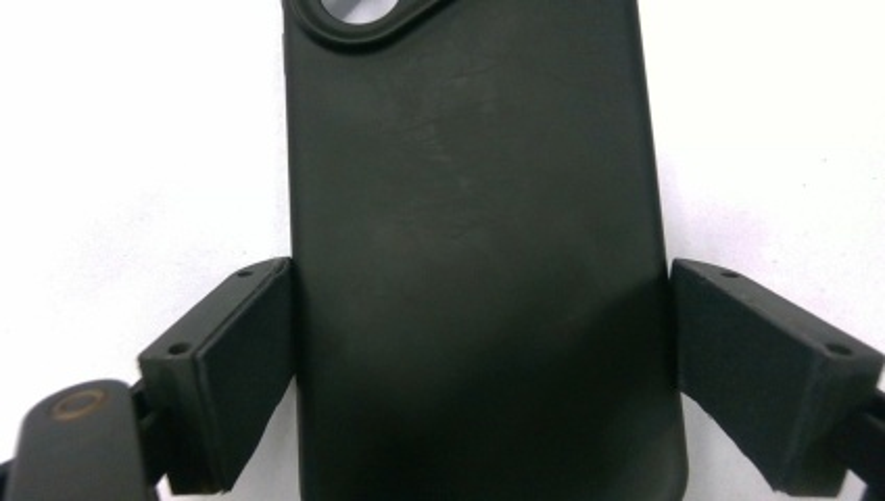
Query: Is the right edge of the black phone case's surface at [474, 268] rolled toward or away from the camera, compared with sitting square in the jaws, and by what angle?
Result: 2° toward
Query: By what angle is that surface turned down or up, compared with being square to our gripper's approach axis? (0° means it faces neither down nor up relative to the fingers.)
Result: 22° up
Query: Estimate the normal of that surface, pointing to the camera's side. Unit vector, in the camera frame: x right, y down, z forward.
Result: x=-0.03, y=-0.08, z=-1.00
